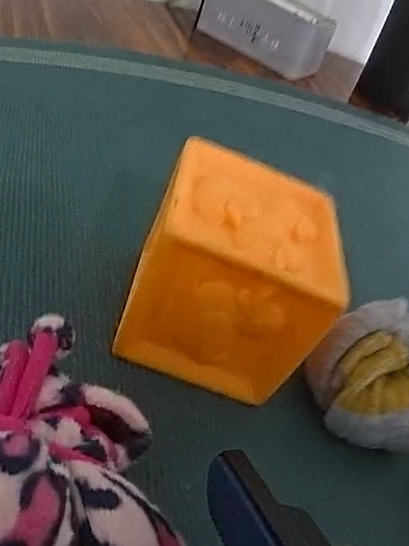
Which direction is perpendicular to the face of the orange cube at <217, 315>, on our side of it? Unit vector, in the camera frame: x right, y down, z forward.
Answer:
x=-0.06, y=0.64, z=-0.77
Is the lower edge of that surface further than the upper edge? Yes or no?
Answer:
Yes
